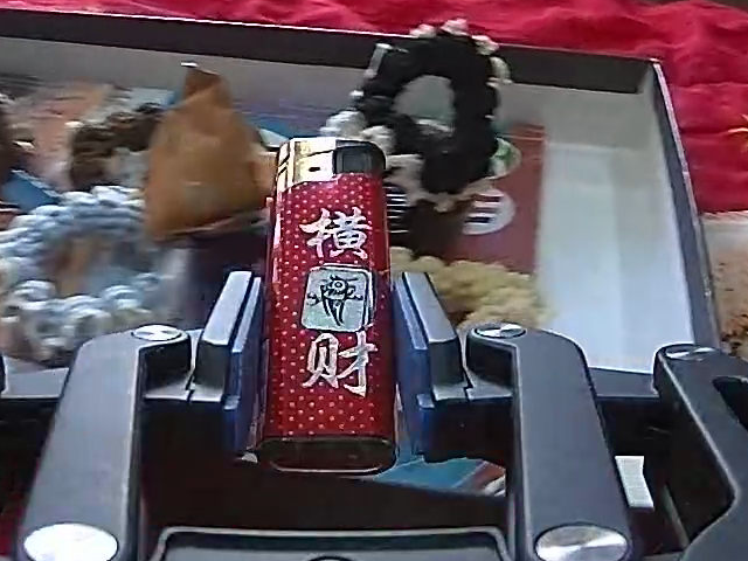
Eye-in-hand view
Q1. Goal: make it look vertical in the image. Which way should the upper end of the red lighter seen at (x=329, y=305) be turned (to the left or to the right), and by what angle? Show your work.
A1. Ends: upper (x=331, y=138); lower (x=326, y=472)
Result: turn it 1 degree to the left

